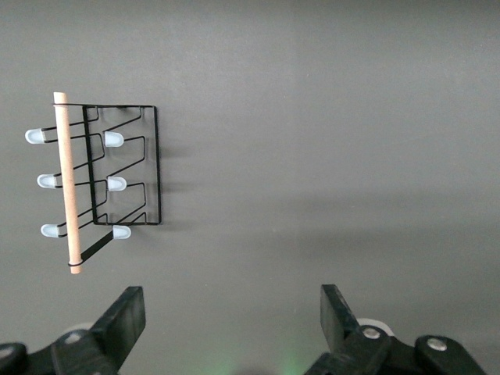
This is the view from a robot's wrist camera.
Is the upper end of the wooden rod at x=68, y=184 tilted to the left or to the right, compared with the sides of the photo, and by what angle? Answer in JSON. {"direction": "left", "degrees": 5}
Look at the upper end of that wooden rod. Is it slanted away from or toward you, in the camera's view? toward
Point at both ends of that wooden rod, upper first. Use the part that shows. x=59, y=92 and x=77, y=273
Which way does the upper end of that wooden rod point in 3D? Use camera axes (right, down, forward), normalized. [0.05, -0.97, -0.23]
